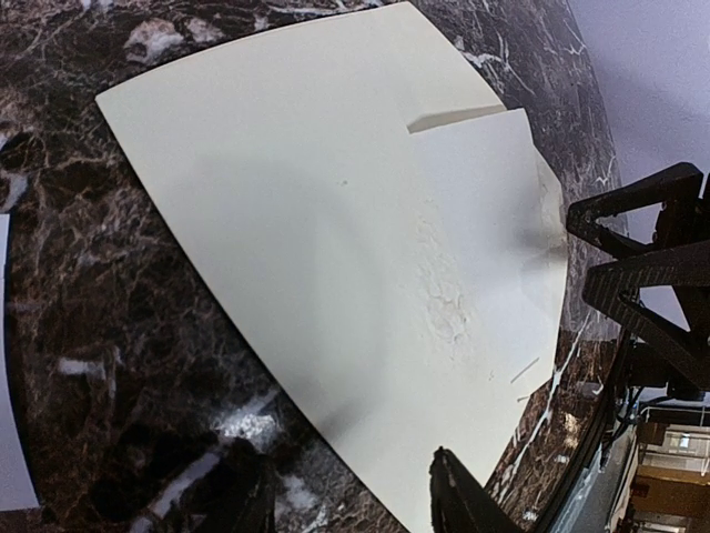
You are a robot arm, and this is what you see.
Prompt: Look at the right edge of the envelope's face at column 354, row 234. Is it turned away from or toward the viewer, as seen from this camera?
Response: away from the viewer

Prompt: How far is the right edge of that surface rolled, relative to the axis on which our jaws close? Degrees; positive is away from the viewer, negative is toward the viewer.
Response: 39

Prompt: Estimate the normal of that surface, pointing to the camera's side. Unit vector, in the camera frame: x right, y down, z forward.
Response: [0.63, -0.04, -0.77]

